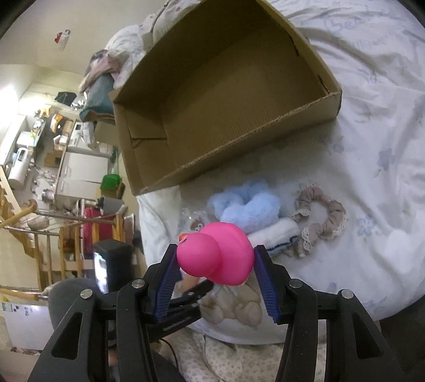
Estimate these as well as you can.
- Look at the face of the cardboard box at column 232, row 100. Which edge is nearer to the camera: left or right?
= right
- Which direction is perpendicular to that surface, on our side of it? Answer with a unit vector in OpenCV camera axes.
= x=-0.60, y=0.17, z=-0.78
